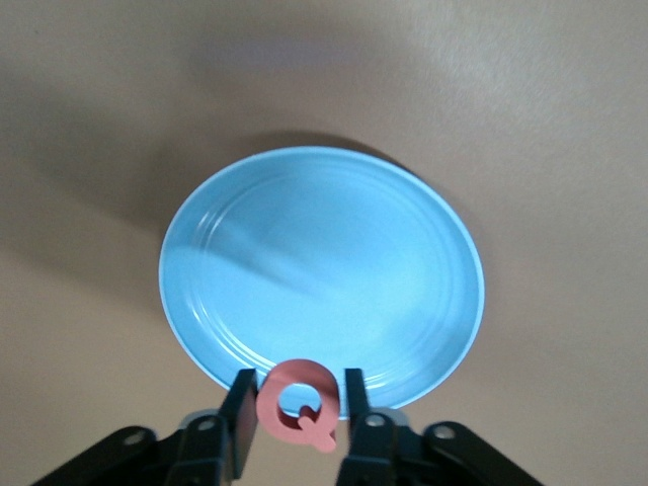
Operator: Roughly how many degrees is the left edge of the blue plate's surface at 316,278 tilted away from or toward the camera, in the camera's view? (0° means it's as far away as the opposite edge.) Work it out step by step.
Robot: Normal (right, down, forward): [-0.08, 0.44, -0.89]
Result: away by 6°
